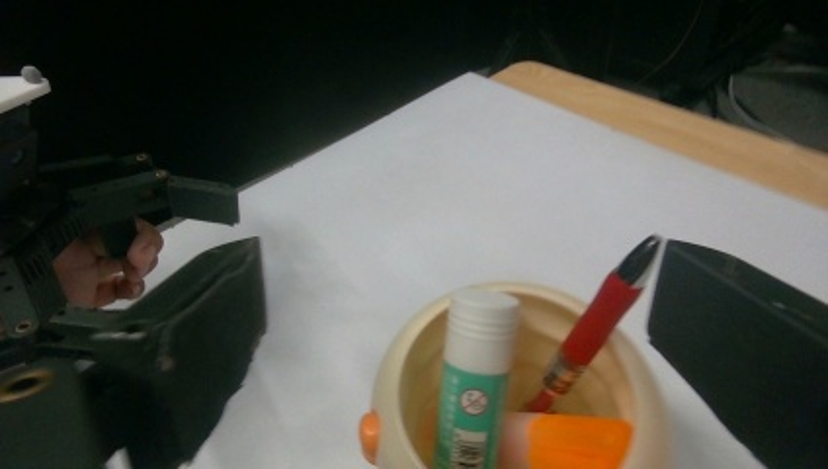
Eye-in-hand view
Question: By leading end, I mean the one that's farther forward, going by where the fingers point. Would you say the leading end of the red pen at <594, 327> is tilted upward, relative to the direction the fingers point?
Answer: nope

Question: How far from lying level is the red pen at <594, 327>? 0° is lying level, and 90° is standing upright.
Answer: 63 deg

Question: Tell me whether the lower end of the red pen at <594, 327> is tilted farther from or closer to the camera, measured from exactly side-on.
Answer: farther

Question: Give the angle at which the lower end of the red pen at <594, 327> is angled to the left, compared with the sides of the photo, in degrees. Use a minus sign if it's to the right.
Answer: 34

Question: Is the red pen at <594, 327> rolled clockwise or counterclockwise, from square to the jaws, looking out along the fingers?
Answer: CW

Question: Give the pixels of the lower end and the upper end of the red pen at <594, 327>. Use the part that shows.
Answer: <533, 416> and <656, 235>

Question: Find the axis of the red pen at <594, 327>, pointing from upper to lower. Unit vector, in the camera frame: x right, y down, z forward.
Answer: [-0.25, 0.81, 0.53]

